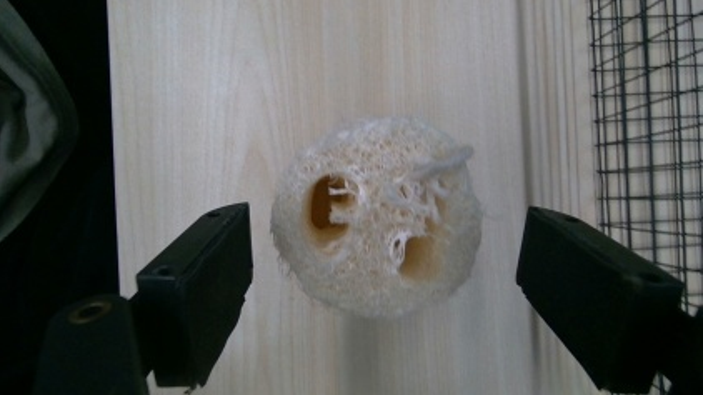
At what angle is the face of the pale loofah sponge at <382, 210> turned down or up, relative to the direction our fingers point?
9 degrees up
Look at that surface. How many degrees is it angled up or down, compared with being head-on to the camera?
11 degrees down
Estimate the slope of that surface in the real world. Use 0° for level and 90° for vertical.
10 degrees
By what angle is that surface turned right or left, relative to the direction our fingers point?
3 degrees left
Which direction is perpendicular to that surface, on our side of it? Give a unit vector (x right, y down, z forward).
x=-0.04, y=0.15, z=-0.99
